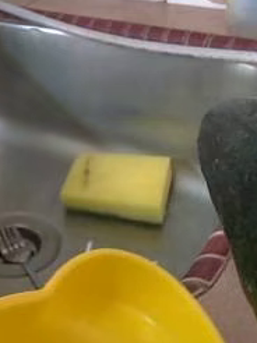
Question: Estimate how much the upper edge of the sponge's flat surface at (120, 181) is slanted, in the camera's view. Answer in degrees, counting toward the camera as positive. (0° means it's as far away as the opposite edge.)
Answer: -42

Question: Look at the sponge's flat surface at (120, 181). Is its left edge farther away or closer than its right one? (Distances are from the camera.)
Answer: Farther away.

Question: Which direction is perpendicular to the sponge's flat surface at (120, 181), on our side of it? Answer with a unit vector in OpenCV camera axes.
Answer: x=-0.13, y=-0.68, z=-0.72

